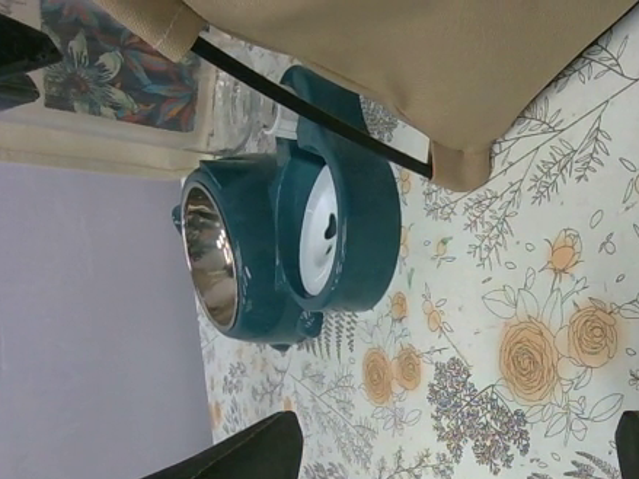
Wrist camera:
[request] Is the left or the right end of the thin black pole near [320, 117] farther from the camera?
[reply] right
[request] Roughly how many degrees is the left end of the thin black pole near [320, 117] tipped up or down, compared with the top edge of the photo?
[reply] 29 degrees up
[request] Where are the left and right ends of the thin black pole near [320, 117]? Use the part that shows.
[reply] [193, 47] and [430, 177]
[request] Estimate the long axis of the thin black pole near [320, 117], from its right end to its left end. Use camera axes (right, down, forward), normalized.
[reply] (-0.82, -0.29, -0.49)
